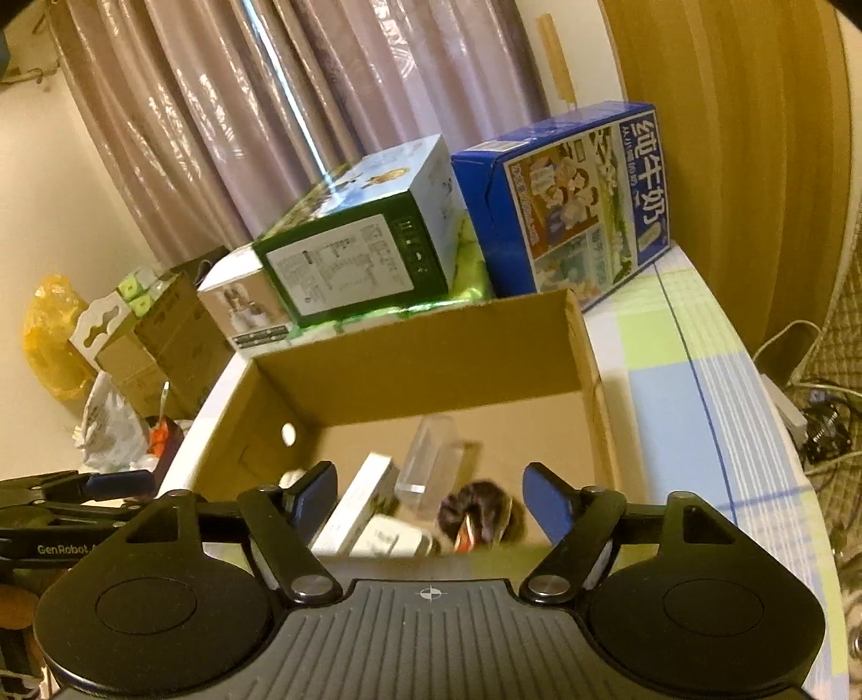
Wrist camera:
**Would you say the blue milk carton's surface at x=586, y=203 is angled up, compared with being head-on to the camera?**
nope

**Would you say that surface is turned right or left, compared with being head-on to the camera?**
right

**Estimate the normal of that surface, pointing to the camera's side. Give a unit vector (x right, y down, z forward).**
(0.45, 0.41, -0.79)

